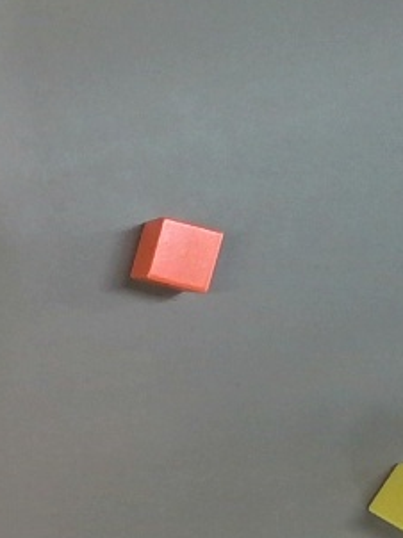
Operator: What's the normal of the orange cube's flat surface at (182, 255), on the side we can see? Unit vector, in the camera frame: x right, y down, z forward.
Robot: (0.43, -0.01, -0.90)
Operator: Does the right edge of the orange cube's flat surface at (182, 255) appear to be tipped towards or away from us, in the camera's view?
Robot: away from us
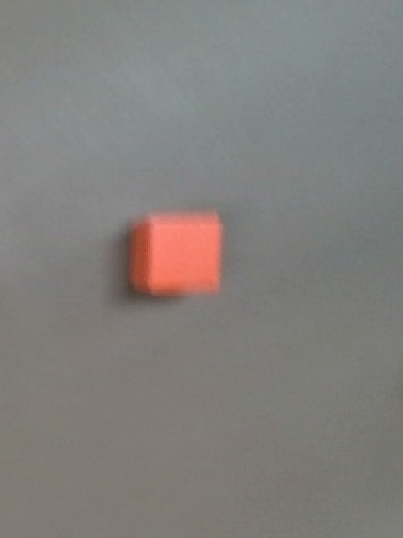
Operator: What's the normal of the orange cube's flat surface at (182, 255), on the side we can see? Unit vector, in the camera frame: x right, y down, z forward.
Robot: (0.39, 0.01, -0.92)
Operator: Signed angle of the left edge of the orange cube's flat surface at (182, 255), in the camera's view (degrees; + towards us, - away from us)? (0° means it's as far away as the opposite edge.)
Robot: 22
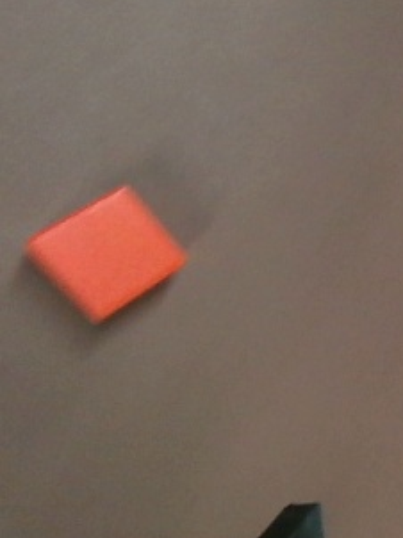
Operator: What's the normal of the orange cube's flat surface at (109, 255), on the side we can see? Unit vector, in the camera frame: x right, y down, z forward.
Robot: (0.18, -0.06, -0.98)
